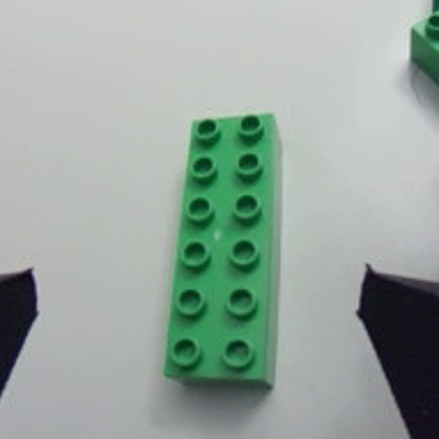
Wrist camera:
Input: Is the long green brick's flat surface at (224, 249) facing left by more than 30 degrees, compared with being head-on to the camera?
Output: no
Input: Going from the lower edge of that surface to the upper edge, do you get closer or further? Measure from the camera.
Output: further
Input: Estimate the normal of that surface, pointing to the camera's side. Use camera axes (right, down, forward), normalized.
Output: [-0.23, -0.43, -0.88]
